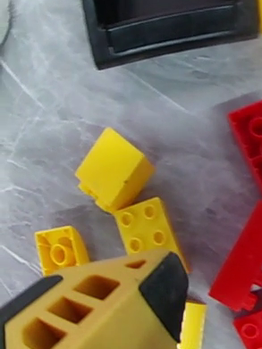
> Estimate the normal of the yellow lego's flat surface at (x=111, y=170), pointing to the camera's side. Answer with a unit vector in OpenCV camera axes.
x=-0.29, y=-0.24, z=-0.93
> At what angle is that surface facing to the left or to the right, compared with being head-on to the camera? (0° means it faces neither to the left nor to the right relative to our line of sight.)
21 deg left
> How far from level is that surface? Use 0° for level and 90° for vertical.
1 deg
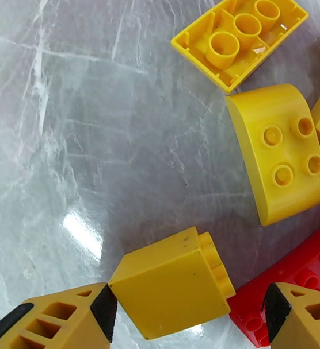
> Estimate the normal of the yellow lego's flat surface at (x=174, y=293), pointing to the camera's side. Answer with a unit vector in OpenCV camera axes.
x=-0.09, y=0.04, z=-0.99
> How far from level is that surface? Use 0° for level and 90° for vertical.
1 deg
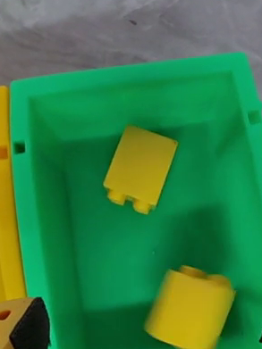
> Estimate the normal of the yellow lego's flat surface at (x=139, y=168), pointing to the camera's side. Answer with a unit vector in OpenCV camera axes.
x=-0.04, y=-0.15, z=-0.99
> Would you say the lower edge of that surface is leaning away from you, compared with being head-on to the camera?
No
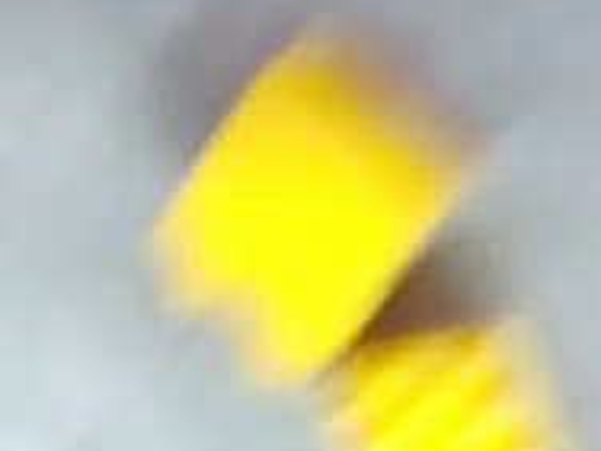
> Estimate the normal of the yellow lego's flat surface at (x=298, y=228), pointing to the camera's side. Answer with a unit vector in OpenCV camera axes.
x=-0.29, y=0.13, z=-0.95
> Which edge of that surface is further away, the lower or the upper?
Lower
